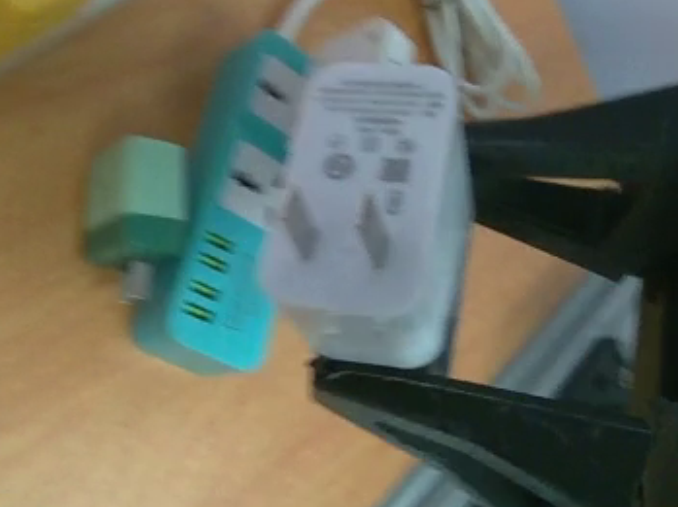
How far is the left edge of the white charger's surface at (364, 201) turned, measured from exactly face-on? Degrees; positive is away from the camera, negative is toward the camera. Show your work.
Normal (right, down, forward): [-0.17, -0.40, -0.90]
Result: 9
